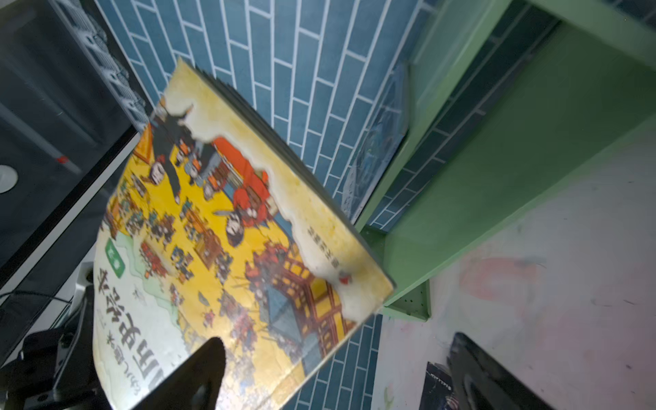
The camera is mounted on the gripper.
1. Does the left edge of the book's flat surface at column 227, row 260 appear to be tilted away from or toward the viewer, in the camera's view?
away
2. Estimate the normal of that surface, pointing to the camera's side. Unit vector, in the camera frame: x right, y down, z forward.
x=-0.44, y=-0.02, z=-0.90
